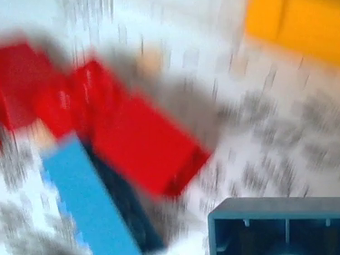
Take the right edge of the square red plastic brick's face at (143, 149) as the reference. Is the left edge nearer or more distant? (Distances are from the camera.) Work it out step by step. Normal (right, down, forward): x=-0.32, y=-0.22, z=-0.92
Result: more distant
